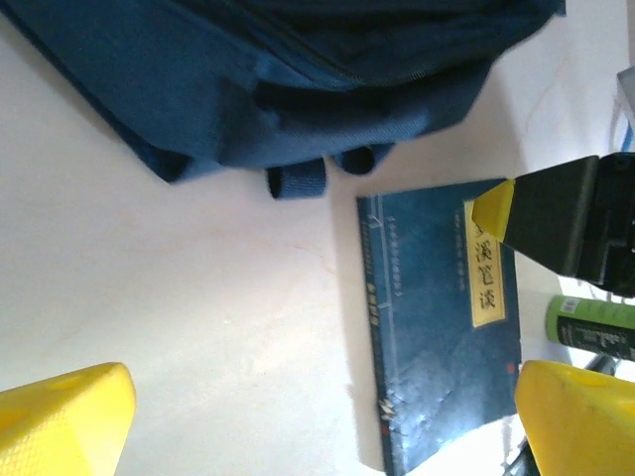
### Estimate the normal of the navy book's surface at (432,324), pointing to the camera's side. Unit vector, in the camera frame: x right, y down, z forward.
(0.52, 0.05, -0.86)

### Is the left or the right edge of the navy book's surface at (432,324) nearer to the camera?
the left edge

